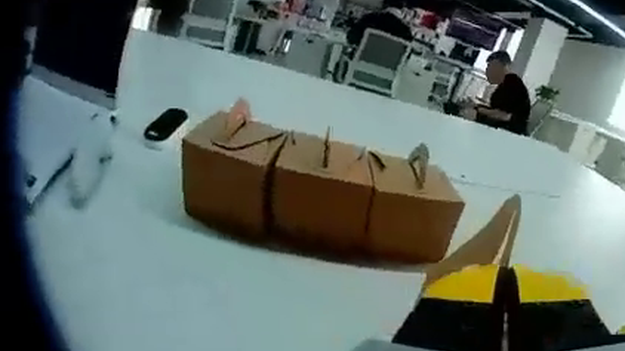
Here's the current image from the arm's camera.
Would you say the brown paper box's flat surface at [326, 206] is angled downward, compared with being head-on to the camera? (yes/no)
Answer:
yes
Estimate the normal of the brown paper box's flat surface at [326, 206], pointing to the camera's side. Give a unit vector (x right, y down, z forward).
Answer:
x=-0.11, y=0.46, z=-0.88
